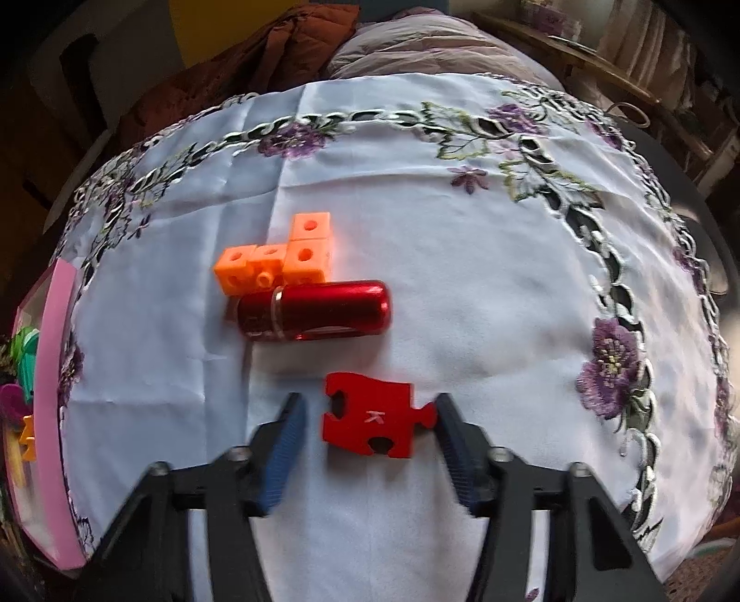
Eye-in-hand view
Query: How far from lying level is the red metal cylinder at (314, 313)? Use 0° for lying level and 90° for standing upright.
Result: 2 degrees
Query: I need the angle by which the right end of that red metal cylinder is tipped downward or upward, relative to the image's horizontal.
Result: 5 degrees up
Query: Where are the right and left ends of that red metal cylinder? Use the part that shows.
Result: (391, 307) and (237, 320)
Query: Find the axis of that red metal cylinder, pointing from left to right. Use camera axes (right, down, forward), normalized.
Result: (1.00, -0.08, 0.01)
